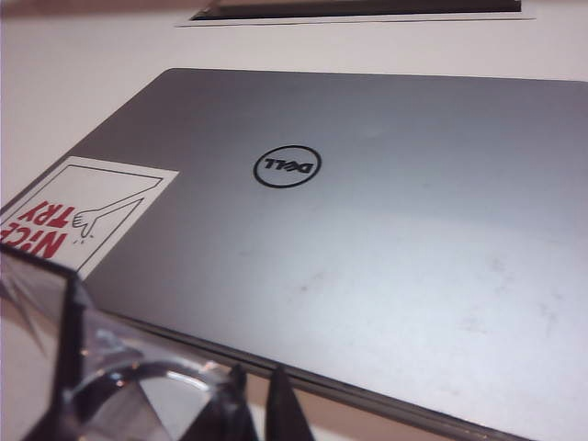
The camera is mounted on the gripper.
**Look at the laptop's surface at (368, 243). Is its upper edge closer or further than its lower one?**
Further

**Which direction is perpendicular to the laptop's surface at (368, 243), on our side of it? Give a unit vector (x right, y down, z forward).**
(-0.16, -0.70, -0.70)

